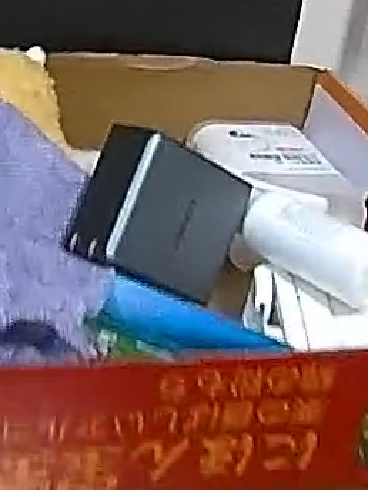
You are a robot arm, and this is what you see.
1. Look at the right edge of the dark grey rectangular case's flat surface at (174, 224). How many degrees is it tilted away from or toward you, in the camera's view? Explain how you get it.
Normal (right, down, forward): x=0.62, y=0.15, z=-0.77
Result: 38° away from me
